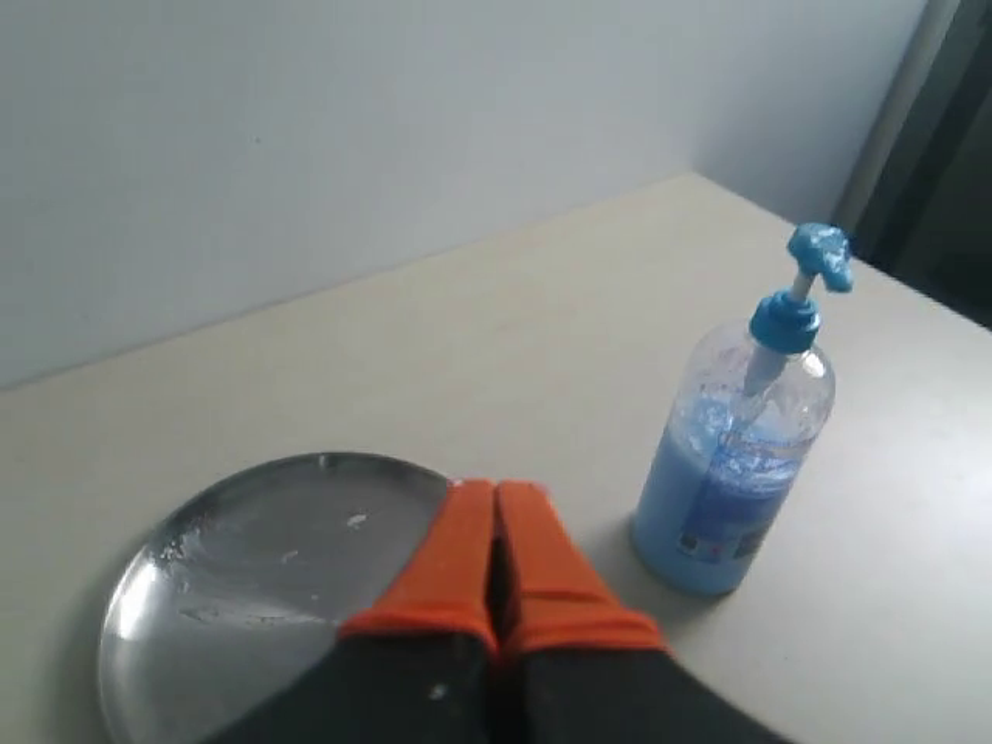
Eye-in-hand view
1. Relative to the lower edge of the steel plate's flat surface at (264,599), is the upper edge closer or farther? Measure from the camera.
farther
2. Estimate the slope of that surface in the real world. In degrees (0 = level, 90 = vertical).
2°
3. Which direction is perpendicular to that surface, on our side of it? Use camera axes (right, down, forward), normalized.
(0.14, -0.74, -0.66)
